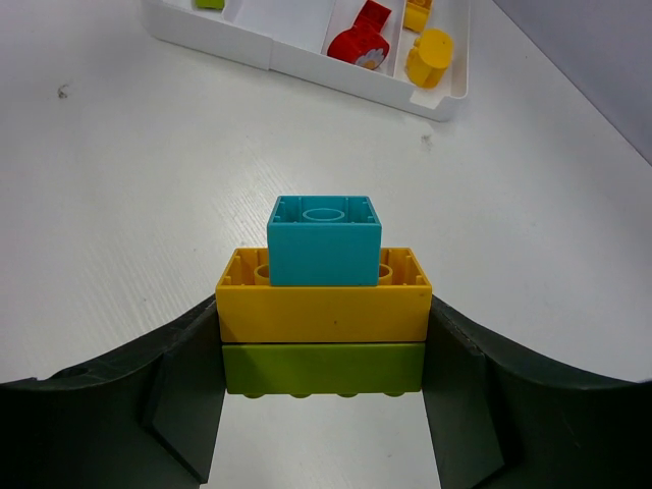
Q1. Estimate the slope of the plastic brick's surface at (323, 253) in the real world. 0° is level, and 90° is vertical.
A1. 47°.

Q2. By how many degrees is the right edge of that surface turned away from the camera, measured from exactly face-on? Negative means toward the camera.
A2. 1

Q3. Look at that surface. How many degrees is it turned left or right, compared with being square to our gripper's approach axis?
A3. 2° right.

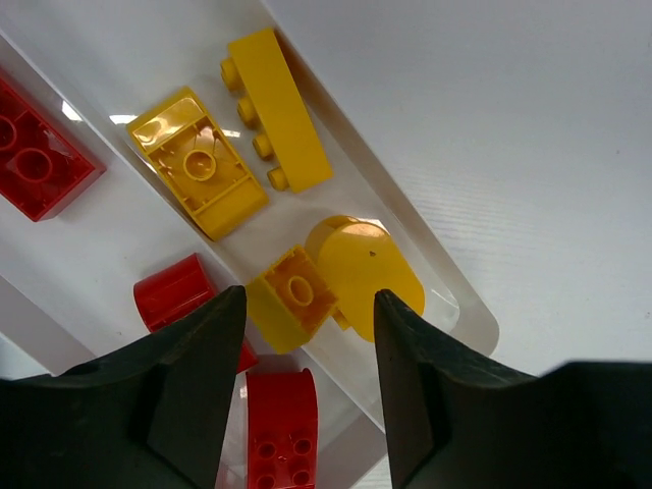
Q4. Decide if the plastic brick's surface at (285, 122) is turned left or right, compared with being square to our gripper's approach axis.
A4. Right.

